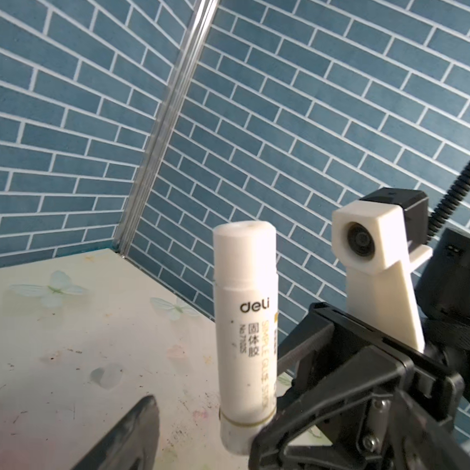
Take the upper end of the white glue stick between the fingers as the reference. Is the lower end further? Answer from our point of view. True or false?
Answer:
True
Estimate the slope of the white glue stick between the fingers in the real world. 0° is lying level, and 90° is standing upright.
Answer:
62°
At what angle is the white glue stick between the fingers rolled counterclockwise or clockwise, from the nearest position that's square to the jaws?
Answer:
0°
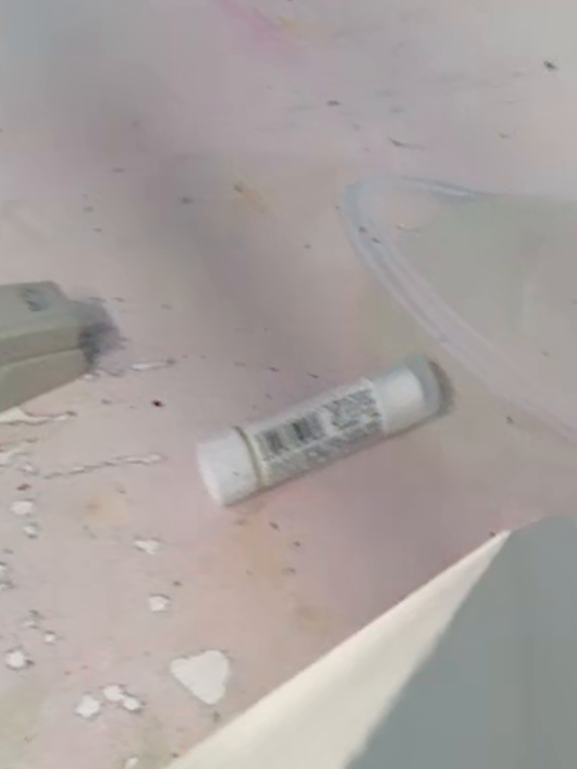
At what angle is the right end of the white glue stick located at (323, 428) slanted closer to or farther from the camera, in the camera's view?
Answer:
Farther by 18°
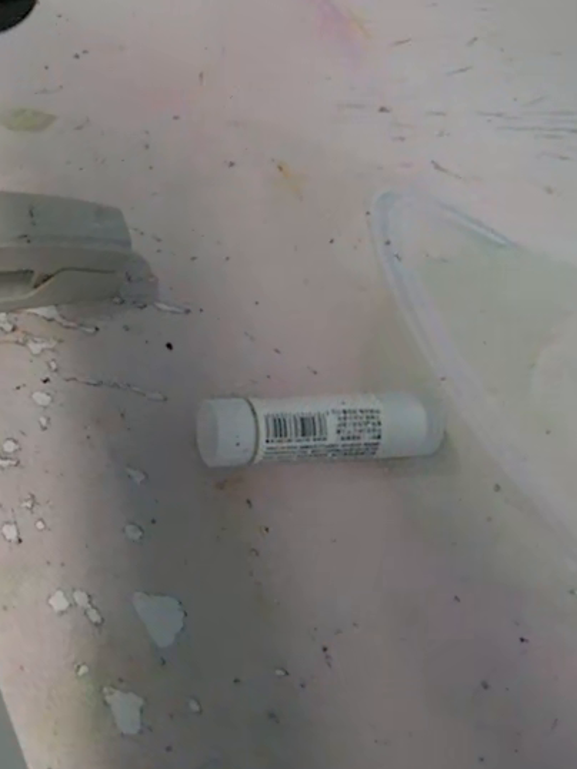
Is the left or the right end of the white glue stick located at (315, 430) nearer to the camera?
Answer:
Left
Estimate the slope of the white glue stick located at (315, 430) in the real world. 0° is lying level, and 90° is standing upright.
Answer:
0°
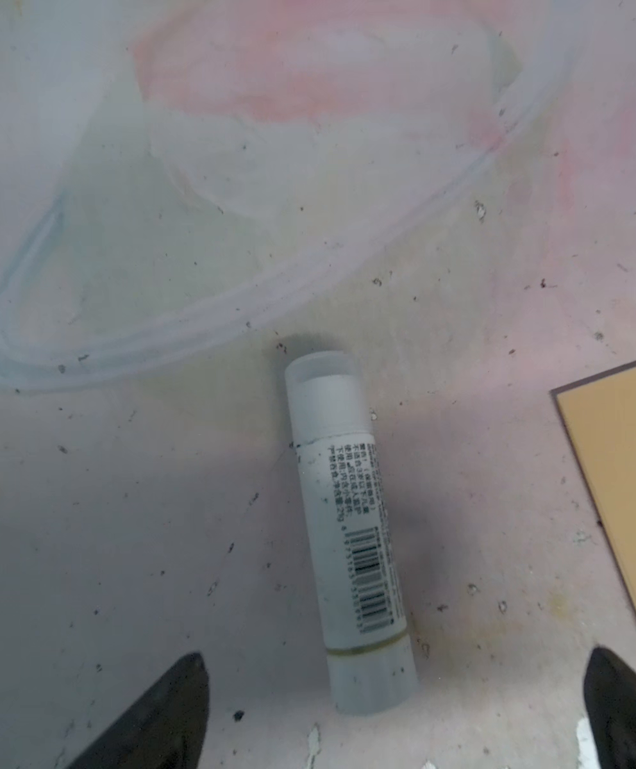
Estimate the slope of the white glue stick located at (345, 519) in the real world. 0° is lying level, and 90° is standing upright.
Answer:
0°
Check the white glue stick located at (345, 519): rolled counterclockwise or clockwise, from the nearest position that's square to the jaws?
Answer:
CCW
